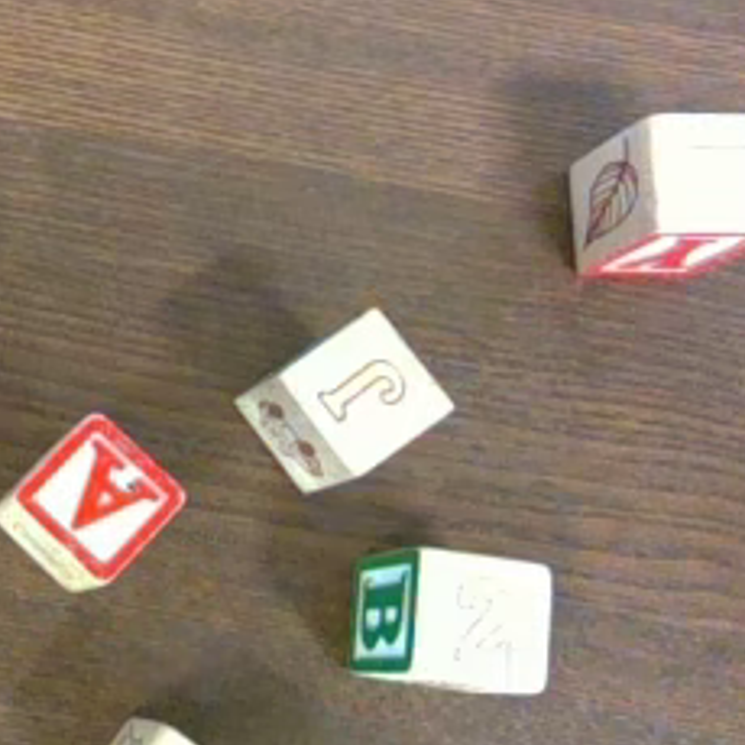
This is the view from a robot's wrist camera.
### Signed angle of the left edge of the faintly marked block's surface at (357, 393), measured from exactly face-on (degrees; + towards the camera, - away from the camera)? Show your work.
Normal (right, down, forward): [0.43, -0.25, -0.87]
Result: 26

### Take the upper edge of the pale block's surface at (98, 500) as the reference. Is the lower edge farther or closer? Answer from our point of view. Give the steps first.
Normal (right, down, forward): [0.44, -0.25, -0.86]
Result: Closer

